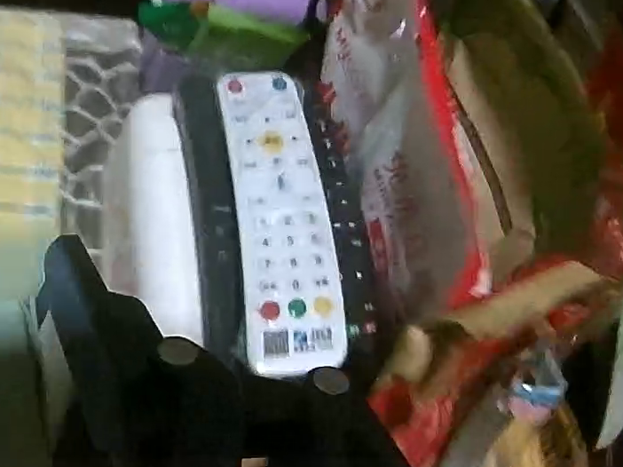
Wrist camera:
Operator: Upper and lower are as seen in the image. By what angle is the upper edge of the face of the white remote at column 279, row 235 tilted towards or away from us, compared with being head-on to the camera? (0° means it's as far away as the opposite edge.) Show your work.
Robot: Normal (right, down, forward): x=0.27, y=-0.47, z=-0.84
Result: away from us by 28°
